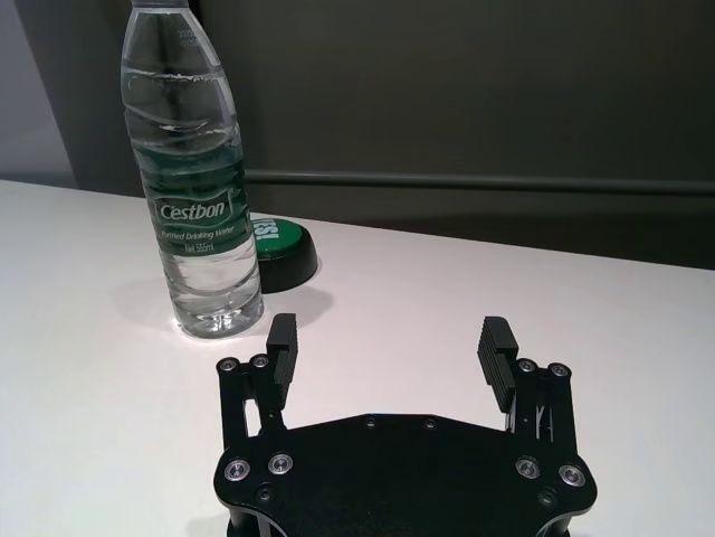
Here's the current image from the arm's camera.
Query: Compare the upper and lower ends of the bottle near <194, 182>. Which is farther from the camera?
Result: The lower end.
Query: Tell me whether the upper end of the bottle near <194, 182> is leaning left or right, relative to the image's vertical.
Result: Left.
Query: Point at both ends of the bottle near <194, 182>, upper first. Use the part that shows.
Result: <156, 0> and <226, 335>
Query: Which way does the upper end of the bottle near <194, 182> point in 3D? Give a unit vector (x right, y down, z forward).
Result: x=-0.02, y=-0.87, z=-0.49
